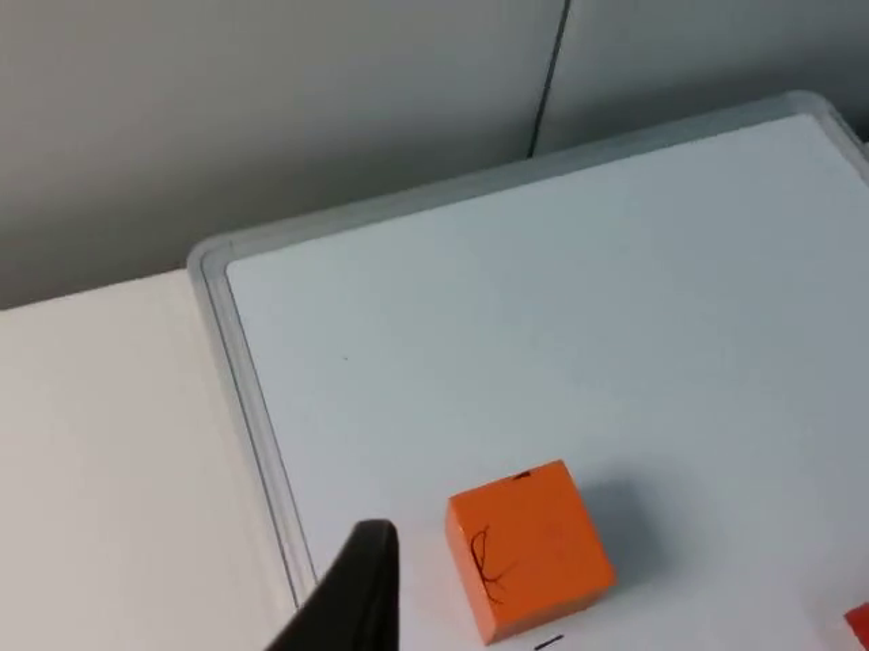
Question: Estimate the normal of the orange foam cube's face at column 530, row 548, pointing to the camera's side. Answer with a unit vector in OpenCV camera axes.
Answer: x=0.02, y=-0.52, z=-0.85

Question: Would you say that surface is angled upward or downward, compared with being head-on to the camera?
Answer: Up.

